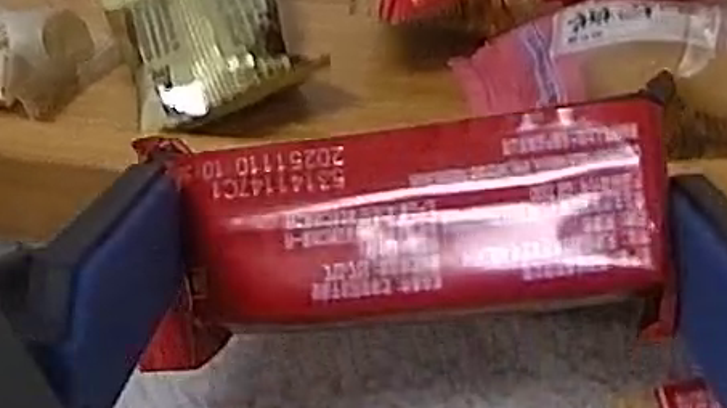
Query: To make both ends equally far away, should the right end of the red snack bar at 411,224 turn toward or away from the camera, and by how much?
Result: turn it away from the camera by 8°
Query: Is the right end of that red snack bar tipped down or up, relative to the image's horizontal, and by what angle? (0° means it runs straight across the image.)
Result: up by 7°
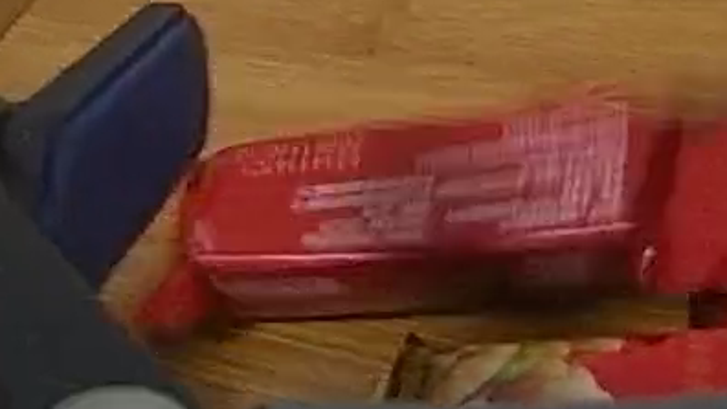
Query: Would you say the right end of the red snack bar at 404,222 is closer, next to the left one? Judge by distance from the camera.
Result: yes
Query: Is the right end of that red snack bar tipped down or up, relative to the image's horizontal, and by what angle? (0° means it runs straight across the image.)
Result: up by 8°
